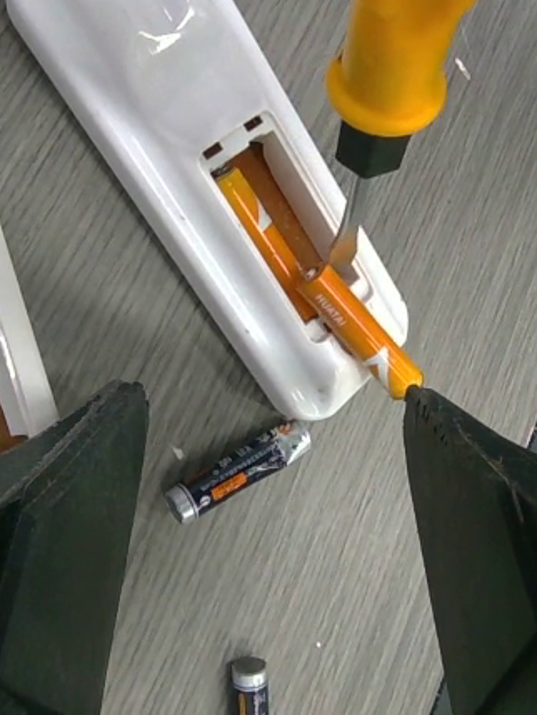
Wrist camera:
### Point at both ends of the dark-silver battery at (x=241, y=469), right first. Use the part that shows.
(x=309, y=429) and (x=171, y=510)

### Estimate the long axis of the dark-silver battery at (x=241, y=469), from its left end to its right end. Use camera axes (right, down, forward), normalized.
x=0.80, y=-0.39, z=0.45

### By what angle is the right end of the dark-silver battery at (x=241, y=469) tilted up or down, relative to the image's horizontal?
30 deg up

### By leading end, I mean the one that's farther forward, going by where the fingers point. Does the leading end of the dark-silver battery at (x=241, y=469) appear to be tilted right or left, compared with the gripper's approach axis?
right

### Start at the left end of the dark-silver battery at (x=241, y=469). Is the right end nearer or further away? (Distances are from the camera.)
further away

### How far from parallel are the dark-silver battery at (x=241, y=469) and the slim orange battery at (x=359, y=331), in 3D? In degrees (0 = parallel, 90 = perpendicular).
67 deg

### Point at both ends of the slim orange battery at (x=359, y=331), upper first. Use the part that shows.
(x=309, y=271) and (x=410, y=392)

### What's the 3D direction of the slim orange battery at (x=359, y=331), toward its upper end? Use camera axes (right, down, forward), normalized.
x=-0.64, y=-0.70, z=-0.33

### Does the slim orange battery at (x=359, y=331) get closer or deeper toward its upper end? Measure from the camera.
closer

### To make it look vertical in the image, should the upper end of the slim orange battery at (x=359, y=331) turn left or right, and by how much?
turn it 40 deg right

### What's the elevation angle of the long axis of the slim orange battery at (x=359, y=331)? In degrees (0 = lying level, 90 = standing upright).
4 deg

